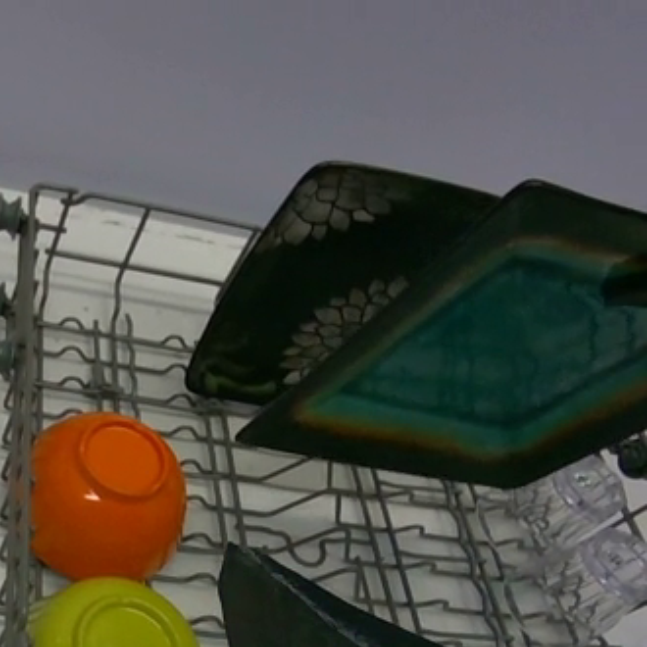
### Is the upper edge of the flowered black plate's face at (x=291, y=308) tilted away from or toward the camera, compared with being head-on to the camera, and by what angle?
Toward the camera by 44°.

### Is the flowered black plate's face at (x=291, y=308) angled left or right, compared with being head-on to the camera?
Right.

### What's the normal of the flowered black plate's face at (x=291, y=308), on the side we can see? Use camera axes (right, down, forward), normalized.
x=0.35, y=0.67, z=-0.66

